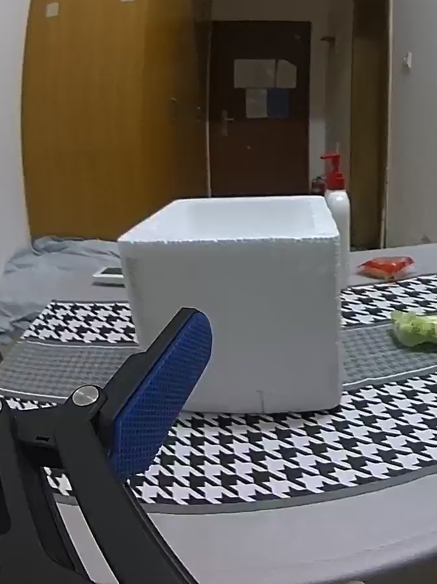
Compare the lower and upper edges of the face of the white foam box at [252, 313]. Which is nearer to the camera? upper
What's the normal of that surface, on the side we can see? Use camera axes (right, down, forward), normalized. x=-0.17, y=0.40, z=-0.90
